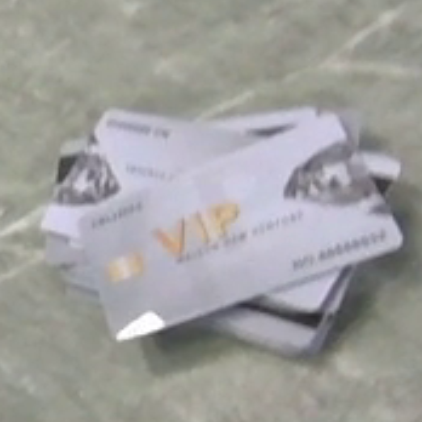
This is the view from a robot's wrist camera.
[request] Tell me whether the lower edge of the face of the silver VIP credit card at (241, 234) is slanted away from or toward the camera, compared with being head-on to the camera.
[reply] toward
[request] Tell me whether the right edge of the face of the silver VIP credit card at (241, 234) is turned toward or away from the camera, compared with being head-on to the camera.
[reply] toward
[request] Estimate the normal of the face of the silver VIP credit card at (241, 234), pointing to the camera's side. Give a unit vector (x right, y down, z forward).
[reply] (-0.33, -0.45, -0.83)
